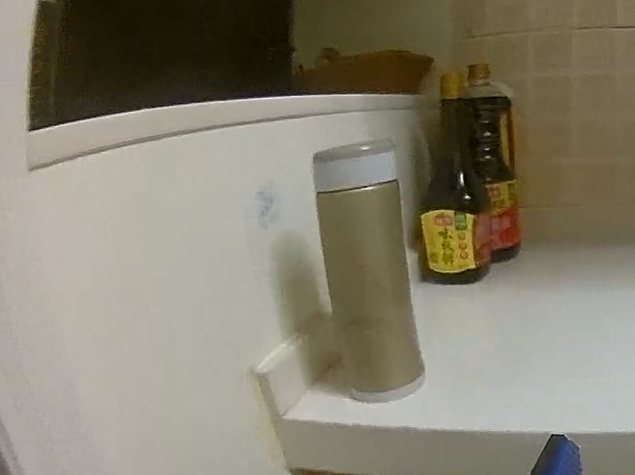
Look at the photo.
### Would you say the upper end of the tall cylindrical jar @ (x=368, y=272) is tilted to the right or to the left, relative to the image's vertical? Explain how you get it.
Ends: upper (x=354, y=143); lower (x=394, y=398)
Result: left

